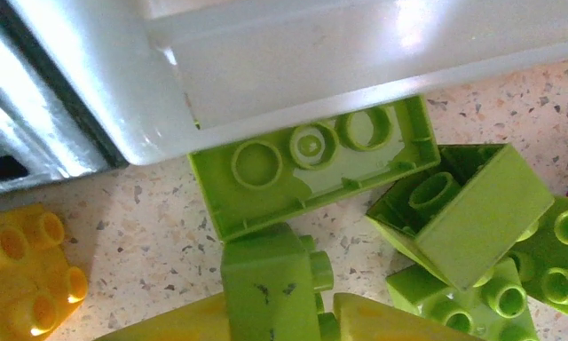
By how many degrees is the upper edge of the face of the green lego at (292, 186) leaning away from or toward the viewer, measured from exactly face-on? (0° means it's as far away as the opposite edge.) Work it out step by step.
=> Normal (right, down, forward): (0.17, 0.05, -0.98)
Result: 6° toward the viewer
